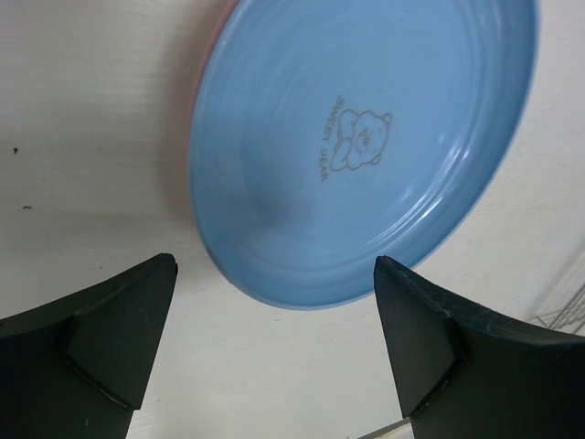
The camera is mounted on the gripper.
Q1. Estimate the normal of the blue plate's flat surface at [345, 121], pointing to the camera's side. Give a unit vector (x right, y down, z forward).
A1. (0.44, 0.54, -0.72)

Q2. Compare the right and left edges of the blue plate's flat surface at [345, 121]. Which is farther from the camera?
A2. right

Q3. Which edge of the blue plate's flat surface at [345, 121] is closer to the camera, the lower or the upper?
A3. upper

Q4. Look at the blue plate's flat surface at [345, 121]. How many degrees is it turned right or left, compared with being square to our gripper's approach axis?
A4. 26 degrees right

